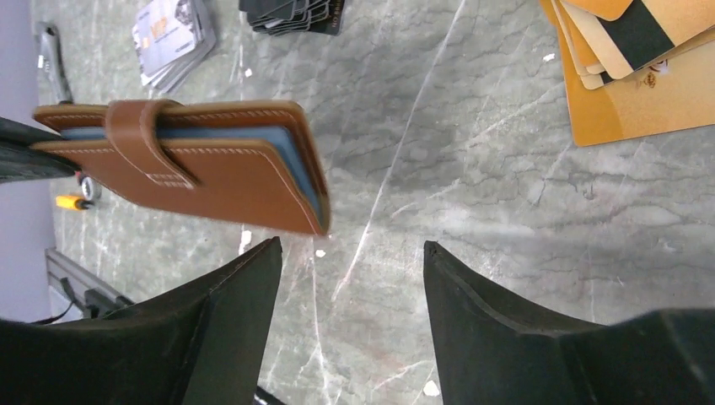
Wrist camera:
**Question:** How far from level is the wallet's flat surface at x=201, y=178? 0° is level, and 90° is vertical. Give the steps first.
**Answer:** Normal (right, down, forward): (-0.20, 0.84, -0.50)
Up: (-0.60, 0.12, -0.79)
Result: 52°

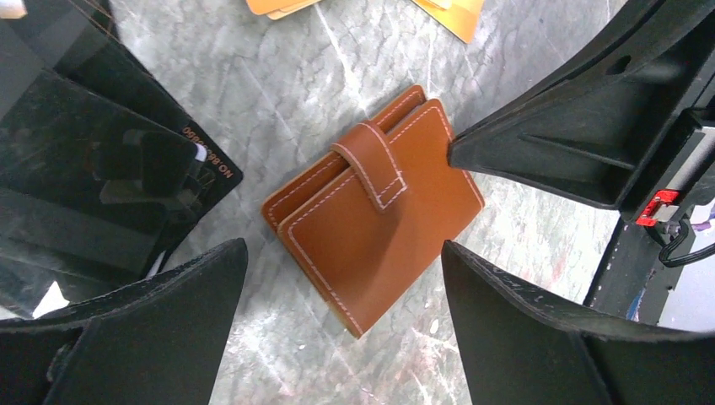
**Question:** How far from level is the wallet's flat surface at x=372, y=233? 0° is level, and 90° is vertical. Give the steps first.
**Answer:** Normal (right, down, forward): (0.55, 0.08, -0.83)
Up: (0.48, 0.08, -0.87)
Result: 5°

